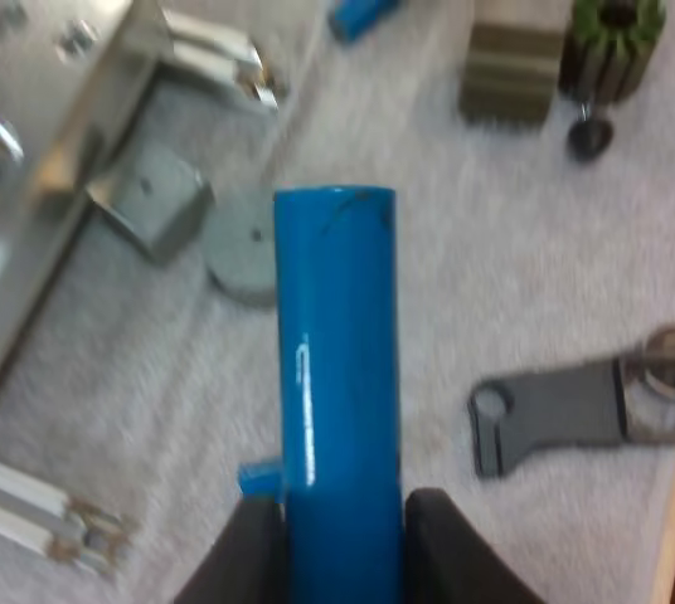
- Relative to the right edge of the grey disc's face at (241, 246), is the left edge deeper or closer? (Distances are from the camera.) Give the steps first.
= Normal (right, down, forward): x=-0.10, y=-0.31, z=-0.95
Result: deeper
